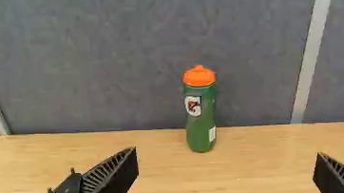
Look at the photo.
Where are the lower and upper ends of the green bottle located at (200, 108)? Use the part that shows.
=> (202, 151) and (199, 65)
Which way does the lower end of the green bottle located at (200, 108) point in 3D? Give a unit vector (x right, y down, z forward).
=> (0.08, 0.90, 0.43)
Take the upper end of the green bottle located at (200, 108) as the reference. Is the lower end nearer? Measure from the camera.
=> no
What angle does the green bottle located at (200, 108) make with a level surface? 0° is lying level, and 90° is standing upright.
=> 88°
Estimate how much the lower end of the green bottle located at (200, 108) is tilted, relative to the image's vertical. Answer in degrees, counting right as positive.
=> 2
